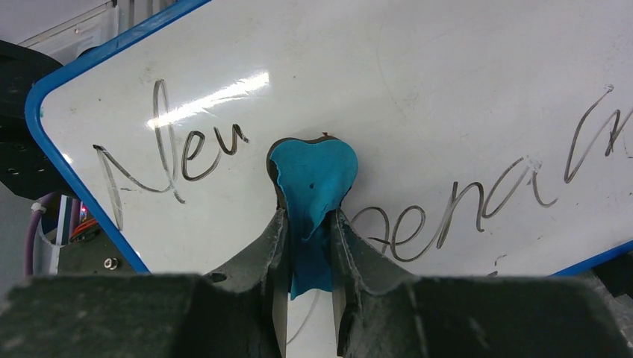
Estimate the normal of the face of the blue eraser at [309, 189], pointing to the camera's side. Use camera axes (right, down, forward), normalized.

(0.20, 0.02, -0.98)

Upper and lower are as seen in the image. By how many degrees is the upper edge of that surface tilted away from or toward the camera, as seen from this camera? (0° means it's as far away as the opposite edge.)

3 deg toward

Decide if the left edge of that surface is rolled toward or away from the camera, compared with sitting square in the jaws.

toward

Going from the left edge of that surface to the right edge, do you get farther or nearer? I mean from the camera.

farther

